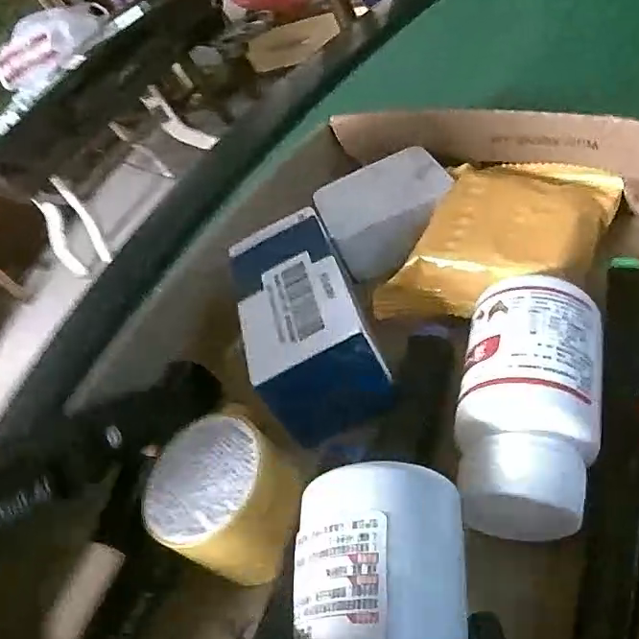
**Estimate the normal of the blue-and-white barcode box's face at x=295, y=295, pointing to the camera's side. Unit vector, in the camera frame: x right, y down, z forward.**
[-0.39, -0.67, -0.64]

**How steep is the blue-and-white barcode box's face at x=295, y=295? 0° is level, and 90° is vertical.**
3°

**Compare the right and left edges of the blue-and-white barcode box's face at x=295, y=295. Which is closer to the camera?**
the right edge

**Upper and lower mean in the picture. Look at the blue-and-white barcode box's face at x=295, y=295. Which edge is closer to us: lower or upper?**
the lower edge

